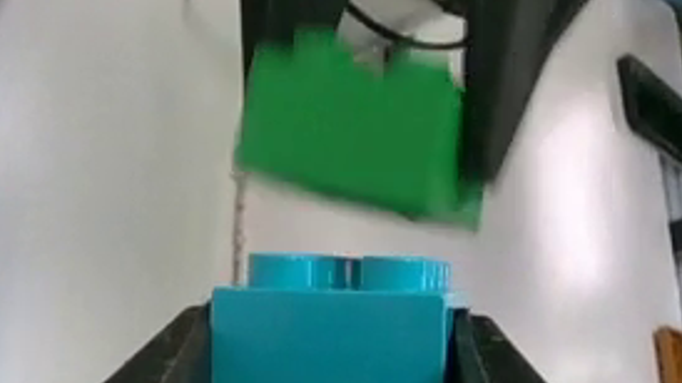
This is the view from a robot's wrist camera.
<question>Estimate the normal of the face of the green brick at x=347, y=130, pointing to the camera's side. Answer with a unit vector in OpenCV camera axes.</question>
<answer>[-0.26, -0.11, -0.96]</answer>
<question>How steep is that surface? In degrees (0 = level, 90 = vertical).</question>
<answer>65°.</answer>
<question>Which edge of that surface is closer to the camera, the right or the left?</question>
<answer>Right.</answer>
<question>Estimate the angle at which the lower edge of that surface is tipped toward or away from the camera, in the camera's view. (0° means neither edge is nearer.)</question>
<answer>10° toward.</answer>
